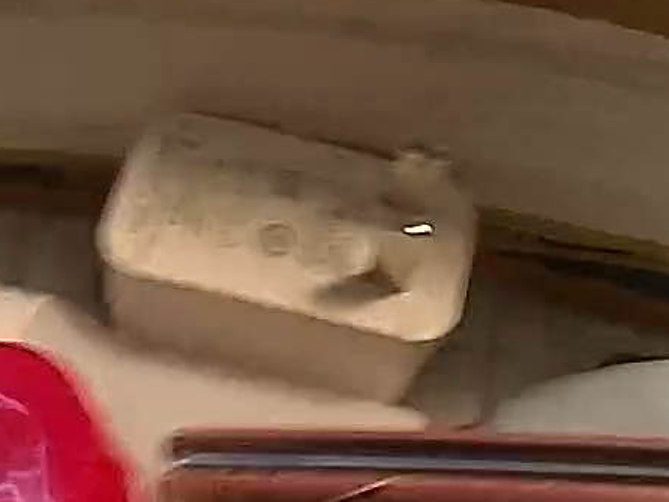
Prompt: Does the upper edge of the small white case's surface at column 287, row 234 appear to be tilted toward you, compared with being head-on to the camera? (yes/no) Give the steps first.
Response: Normal (right, down, forward): [0.13, -0.47, -0.87]
Result: No.

